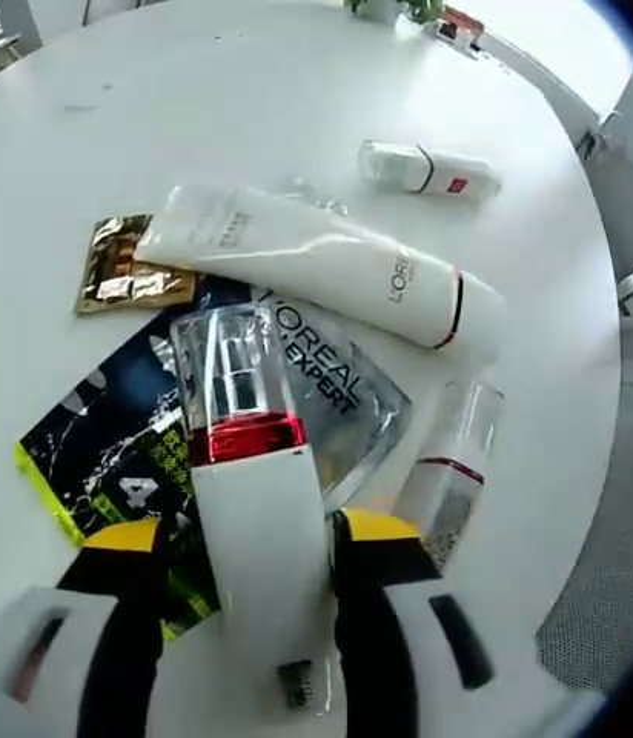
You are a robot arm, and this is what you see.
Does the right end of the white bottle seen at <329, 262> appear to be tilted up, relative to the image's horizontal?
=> no
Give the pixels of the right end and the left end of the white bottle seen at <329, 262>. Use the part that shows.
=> <501, 340> and <144, 213>
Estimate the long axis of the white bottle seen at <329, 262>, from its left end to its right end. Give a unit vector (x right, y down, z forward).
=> [0.93, 0.36, 0.03]
